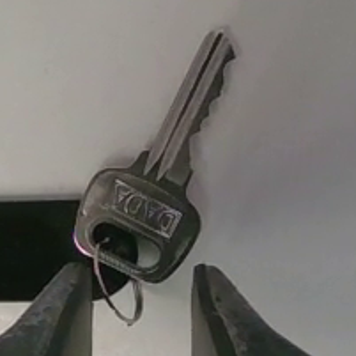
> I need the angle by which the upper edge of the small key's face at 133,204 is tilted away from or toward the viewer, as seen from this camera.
toward by 5°
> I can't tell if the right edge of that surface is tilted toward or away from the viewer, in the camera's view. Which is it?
toward
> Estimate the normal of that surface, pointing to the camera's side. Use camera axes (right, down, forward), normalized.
(-0.15, 0.06, -0.99)
